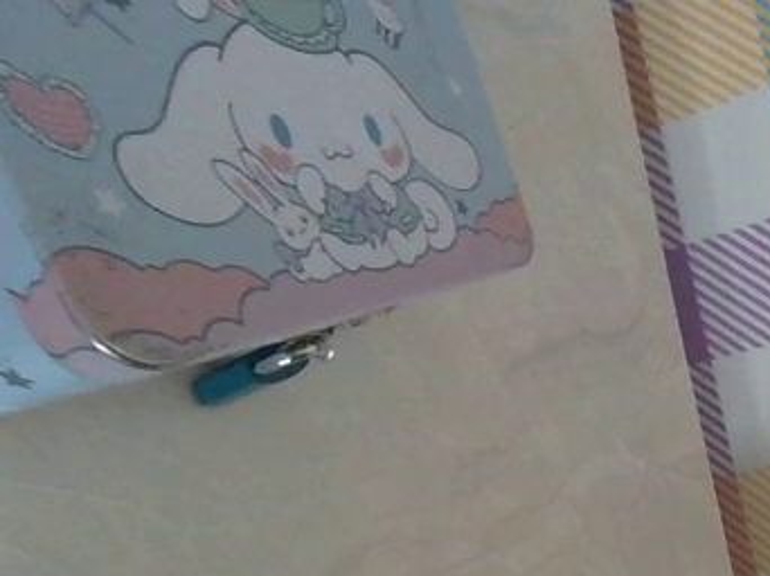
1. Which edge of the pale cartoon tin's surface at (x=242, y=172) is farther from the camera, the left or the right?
right
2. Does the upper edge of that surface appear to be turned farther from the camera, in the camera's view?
yes
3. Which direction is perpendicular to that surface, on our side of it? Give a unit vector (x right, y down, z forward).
x=0.72, y=-0.29, z=-0.64
